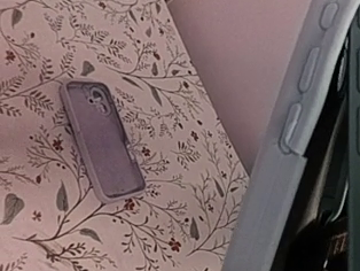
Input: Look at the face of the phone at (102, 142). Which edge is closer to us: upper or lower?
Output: the lower edge
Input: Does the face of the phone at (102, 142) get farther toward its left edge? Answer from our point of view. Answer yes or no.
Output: no
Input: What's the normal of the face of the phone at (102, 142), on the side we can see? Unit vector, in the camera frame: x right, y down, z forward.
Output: (0.69, -0.50, -0.53)
